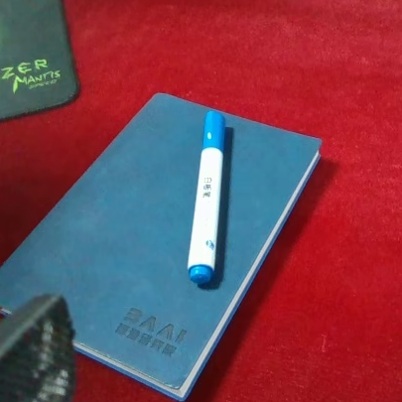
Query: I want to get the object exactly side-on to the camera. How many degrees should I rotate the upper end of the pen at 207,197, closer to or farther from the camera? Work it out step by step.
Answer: Ends: upper 214,111; lower 200,283
Axis, lower to upper (right, down, forward): [0.07, -0.79, 0.61]
Result: Turn it closer to the camera by 39 deg
